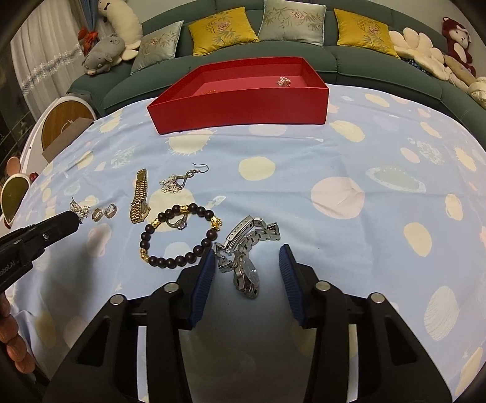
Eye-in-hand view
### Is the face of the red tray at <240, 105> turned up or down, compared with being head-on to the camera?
down

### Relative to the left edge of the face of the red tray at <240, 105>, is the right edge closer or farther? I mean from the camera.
closer

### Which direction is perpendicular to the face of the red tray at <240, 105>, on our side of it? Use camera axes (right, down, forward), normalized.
(-0.13, 0.81, -0.57)

